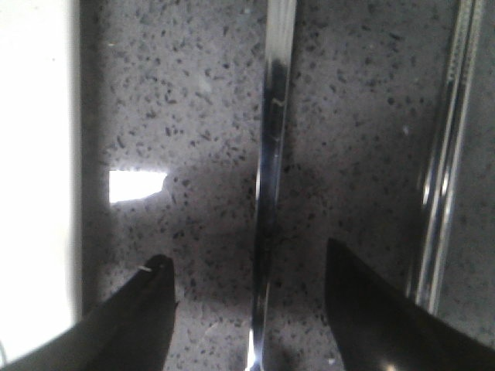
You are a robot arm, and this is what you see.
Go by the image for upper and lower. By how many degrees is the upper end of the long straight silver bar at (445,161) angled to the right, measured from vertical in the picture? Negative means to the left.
8

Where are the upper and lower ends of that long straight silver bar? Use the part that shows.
(467,0) and (424,311)

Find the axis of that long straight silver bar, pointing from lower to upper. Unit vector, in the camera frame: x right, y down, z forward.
[0.04, -0.98, -0.21]

